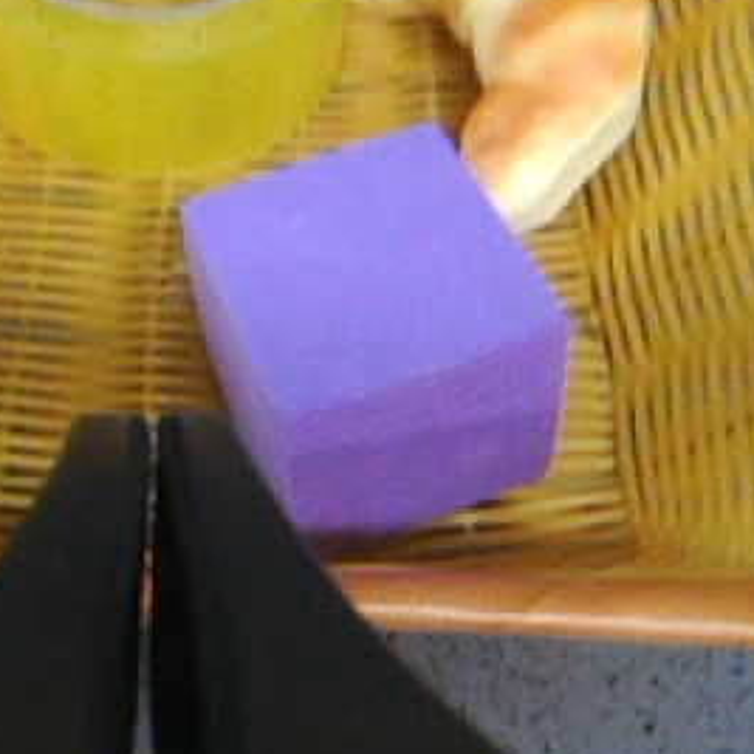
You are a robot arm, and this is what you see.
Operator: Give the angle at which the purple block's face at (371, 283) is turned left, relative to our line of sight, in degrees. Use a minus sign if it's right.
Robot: 0
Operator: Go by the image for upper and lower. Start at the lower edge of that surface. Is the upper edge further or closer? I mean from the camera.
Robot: further
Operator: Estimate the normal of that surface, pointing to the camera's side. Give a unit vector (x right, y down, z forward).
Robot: x=0.00, y=-0.57, z=-0.82
